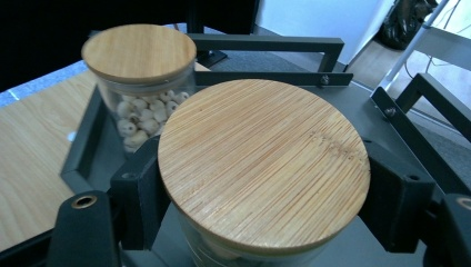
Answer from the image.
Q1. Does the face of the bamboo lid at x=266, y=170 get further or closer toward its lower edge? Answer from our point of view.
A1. Closer.

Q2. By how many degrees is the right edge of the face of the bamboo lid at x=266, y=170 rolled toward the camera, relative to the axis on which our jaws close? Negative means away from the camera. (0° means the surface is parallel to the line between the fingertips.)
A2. -2

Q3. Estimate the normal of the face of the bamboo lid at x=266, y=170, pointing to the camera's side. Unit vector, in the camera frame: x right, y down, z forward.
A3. (0.05, -0.65, -0.76)

